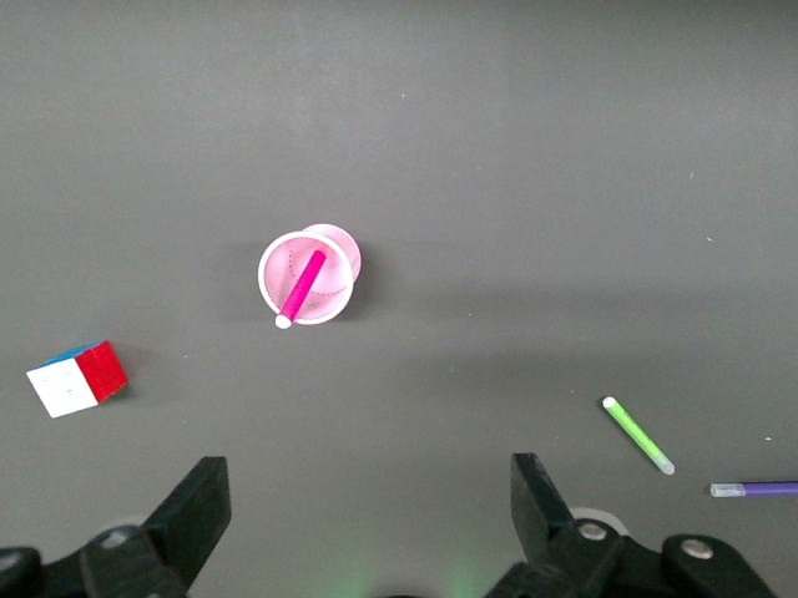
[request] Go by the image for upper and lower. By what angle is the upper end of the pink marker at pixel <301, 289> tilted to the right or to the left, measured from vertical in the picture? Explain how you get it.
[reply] Ends: upper <322, 251>; lower <280, 328>
Result: 29 degrees right.
